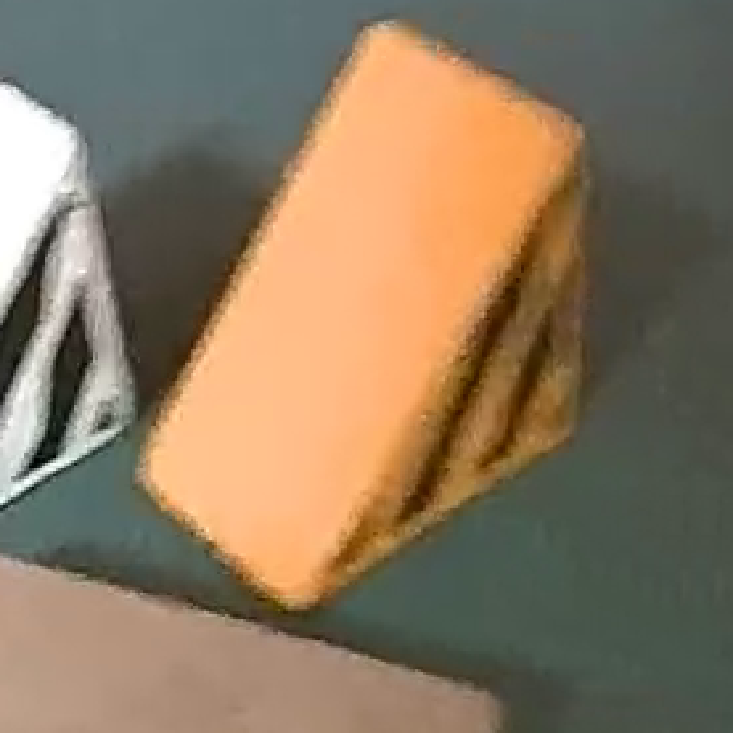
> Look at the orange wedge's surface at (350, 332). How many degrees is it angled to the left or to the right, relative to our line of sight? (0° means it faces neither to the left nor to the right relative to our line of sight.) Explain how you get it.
Normal (right, down, forward): x=-0.55, y=-0.17, z=-0.82
Result: to the left by 35°
